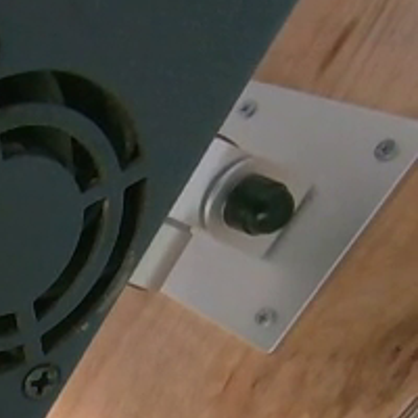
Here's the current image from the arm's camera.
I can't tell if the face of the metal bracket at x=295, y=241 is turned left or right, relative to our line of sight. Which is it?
left
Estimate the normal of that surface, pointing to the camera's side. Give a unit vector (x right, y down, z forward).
x=-0.59, y=-0.30, z=-0.75
